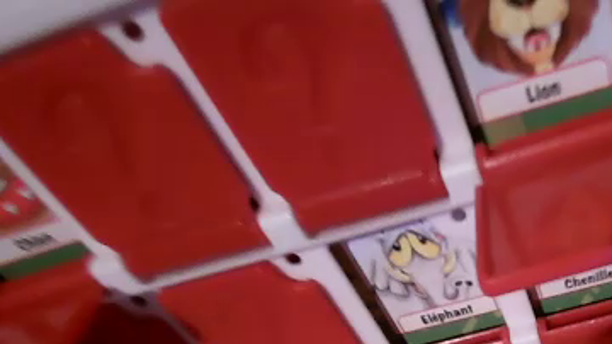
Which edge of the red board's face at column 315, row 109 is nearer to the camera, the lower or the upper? The upper edge
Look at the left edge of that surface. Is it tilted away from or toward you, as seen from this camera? Away
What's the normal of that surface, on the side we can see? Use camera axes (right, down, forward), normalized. x=-0.15, y=0.44, z=-0.88
